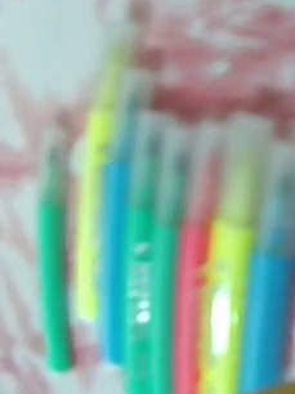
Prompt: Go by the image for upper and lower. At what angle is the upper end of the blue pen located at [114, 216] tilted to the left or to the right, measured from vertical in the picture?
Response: To the right by 4 deg

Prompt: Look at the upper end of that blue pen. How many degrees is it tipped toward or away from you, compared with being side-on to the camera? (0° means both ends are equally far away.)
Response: Toward me by 18 deg

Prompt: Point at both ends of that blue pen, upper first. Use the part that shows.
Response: [134, 68] and [115, 364]

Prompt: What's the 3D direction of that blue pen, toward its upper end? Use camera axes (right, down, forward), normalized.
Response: x=0.13, y=-0.96, z=-0.24

